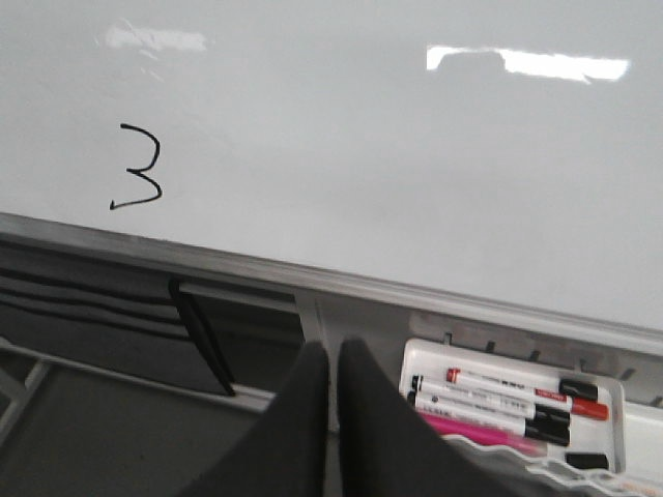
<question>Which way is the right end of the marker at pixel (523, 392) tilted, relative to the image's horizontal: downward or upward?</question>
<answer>Down.</answer>
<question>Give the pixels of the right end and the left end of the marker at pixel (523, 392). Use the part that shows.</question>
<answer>(608, 413) and (446, 373)</answer>
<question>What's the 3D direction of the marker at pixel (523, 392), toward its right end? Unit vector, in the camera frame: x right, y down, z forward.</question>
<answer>(0.94, 0.18, -0.28)</answer>
